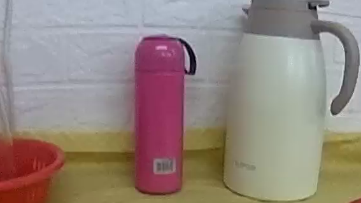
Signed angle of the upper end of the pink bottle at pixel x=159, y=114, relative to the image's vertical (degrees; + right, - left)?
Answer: 3
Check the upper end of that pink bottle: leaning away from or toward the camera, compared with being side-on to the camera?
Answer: toward the camera
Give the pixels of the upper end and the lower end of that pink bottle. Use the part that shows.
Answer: x=164, y=35 and x=155, y=194
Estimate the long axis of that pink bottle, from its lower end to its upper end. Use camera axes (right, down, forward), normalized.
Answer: x=0.07, y=-0.99, z=-0.11
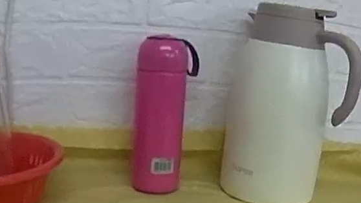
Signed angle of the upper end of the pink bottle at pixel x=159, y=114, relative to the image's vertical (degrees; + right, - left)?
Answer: 4
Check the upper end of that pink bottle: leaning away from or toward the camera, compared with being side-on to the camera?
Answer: toward the camera
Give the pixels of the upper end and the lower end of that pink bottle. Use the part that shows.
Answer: x=165, y=35 and x=153, y=193
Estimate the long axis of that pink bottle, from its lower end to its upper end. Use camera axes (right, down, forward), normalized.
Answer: x=0.08, y=-0.99, z=-0.13
